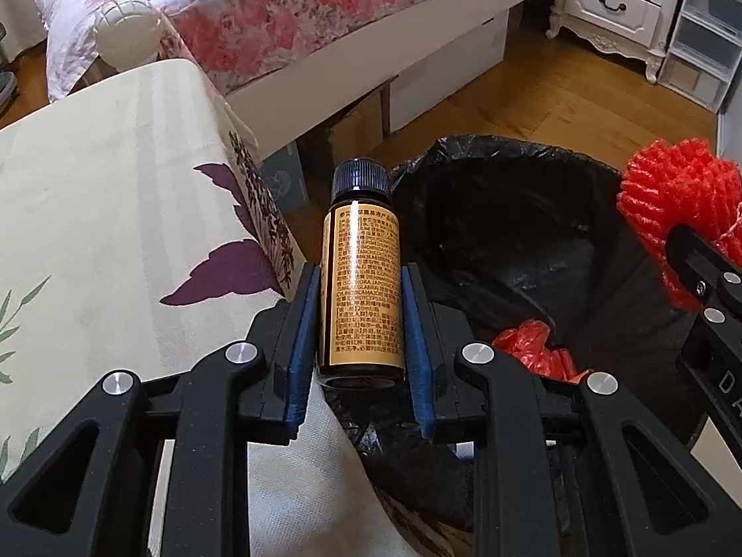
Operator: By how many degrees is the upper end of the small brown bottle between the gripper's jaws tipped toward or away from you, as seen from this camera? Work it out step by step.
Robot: Ends: upper x=358, y=158; lower x=358, y=388
Axis, lower to upper (right, down, forward): (-0.01, -0.90, 0.43)
Result: away from me by 28°
